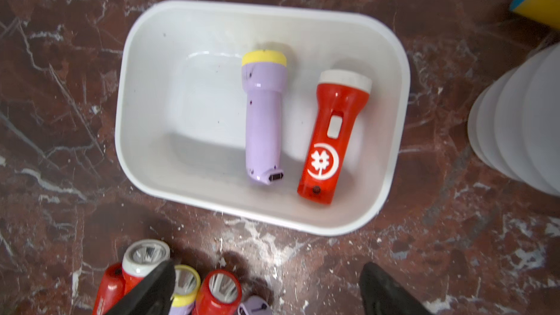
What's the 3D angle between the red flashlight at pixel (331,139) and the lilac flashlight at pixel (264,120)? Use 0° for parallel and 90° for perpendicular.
14°

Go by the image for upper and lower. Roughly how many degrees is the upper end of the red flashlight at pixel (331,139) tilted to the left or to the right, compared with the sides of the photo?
15° right

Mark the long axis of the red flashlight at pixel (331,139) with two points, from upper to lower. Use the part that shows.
(349,71) and (314,201)

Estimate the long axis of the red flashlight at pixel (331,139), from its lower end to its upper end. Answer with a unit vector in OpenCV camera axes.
x=0.22, y=-0.95, z=-0.22

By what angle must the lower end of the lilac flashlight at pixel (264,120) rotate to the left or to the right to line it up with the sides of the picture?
turn it 2° right

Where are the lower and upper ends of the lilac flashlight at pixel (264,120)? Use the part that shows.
(262,184) and (266,50)

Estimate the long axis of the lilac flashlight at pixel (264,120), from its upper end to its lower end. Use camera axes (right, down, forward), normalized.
x=-0.04, y=1.00, z=0.06

